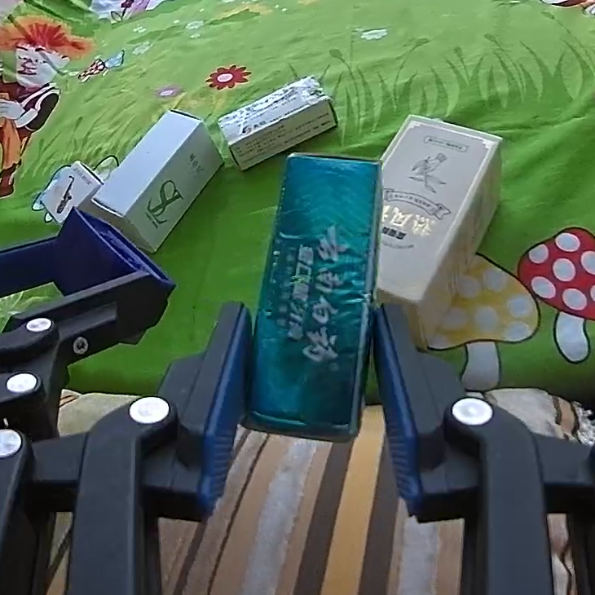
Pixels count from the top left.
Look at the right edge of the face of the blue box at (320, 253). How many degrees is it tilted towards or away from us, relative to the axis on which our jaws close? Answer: 3° towards.
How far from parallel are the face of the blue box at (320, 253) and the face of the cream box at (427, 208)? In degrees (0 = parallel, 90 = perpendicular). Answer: 17°.
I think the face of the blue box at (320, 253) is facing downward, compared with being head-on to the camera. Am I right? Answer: No.
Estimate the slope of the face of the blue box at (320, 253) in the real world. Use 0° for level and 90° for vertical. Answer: 17°.
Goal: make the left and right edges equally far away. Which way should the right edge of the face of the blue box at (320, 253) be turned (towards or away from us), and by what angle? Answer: Turn it 3° away from us.
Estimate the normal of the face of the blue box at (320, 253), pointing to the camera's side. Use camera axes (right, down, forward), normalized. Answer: [-0.09, -0.28, -0.96]
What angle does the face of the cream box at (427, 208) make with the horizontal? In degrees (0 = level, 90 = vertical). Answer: 1°.
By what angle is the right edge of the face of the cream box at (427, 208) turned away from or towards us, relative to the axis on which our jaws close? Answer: 16° towards.
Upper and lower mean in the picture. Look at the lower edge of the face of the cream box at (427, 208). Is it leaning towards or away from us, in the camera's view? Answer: Towards.
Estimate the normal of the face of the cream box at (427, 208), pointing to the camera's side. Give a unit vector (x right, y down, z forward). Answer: [-0.30, -0.45, -0.84]
